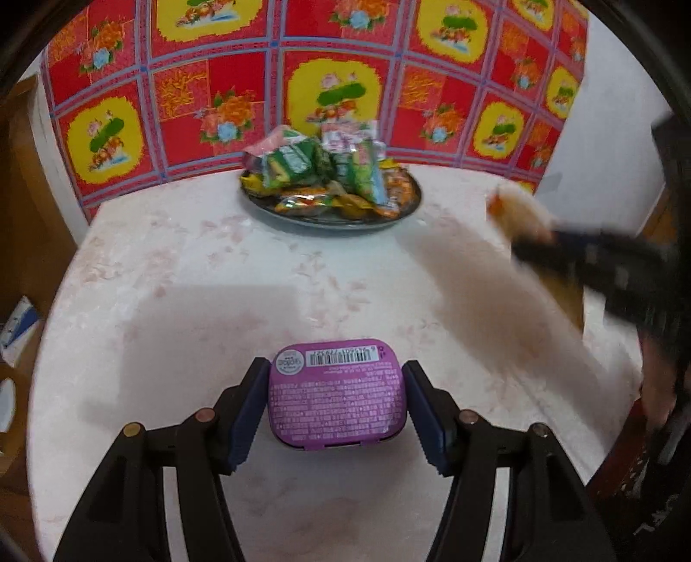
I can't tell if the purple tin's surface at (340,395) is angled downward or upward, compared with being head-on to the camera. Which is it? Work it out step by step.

Normal (right, down, forward): x=0.03, y=-0.64, z=-0.77
Result: upward

